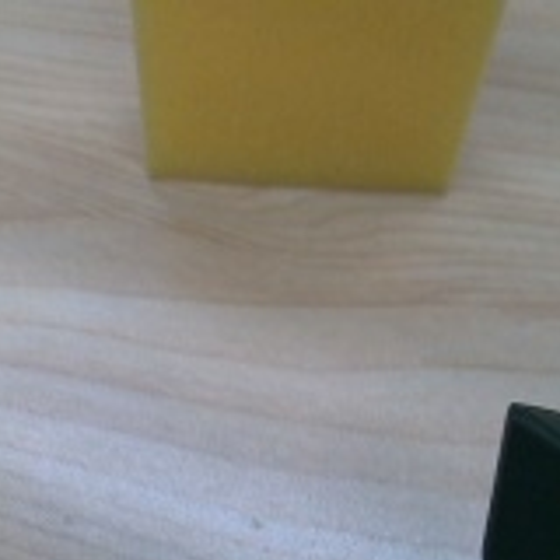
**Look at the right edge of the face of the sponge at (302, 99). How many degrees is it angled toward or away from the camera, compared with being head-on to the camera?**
3° toward

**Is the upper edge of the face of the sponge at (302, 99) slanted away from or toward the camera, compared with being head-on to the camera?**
toward

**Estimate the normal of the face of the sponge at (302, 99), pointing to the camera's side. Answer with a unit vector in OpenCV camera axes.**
(-0.07, 0.75, -0.66)

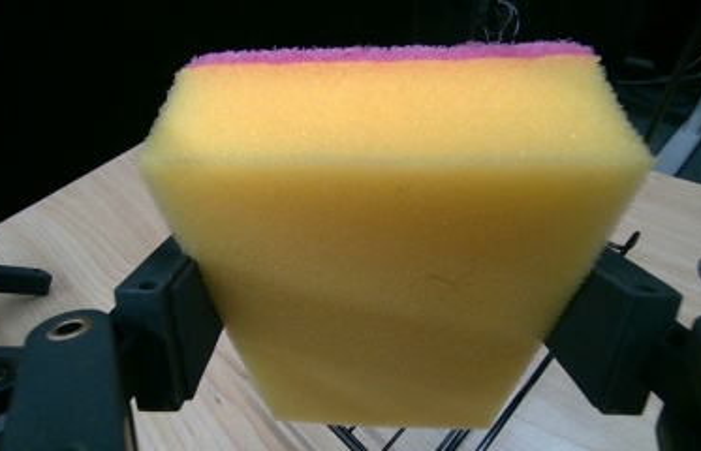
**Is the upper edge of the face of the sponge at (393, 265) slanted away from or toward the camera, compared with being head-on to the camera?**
toward

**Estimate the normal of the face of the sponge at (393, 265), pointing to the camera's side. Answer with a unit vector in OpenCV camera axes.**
(-0.06, 0.74, -0.66)

